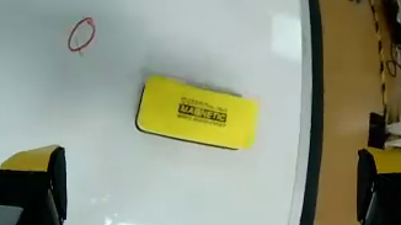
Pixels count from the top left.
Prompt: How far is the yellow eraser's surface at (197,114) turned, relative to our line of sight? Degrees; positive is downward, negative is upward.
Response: -6

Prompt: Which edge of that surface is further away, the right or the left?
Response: The right edge.

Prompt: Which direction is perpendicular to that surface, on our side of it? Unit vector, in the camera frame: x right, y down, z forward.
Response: x=0.31, y=-0.11, z=-0.95

